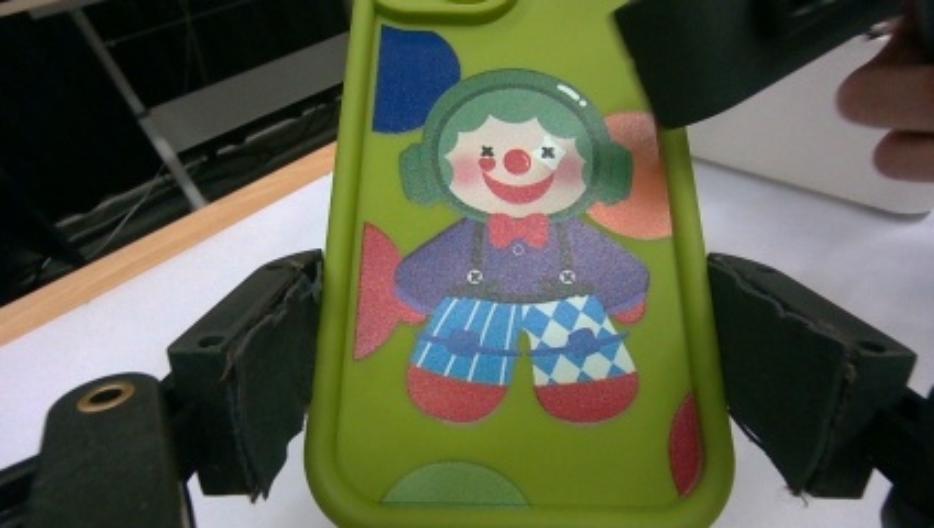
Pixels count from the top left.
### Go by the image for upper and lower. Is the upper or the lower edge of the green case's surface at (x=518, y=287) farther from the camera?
the upper edge

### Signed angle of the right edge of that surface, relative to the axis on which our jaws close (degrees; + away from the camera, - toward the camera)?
0

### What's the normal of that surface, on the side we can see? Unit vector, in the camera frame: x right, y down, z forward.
x=0.00, y=-0.30, z=-0.95

